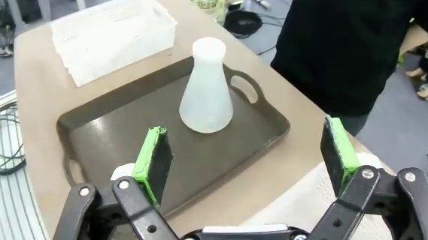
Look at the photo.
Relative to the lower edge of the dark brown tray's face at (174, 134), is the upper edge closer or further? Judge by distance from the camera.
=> Further
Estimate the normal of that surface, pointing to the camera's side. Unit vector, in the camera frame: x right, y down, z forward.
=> [0.03, -0.58, -0.81]
